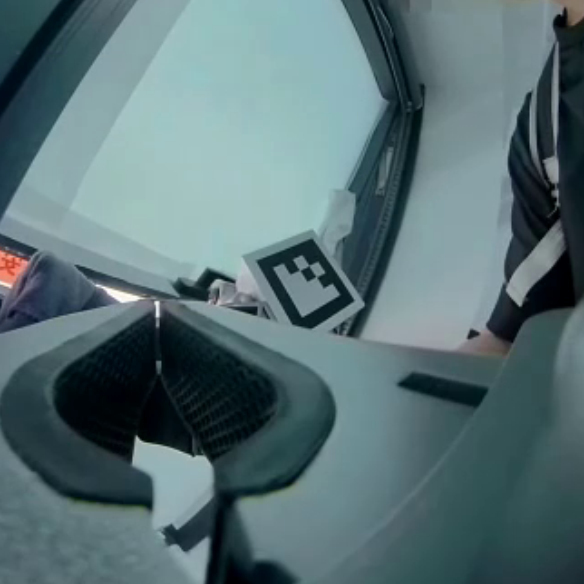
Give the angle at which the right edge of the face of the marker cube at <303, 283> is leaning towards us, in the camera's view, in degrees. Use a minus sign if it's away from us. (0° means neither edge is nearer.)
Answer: -31
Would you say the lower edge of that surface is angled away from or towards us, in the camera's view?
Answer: Towards.
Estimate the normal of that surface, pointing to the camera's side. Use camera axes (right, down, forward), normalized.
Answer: [0.46, -0.31, -0.84]
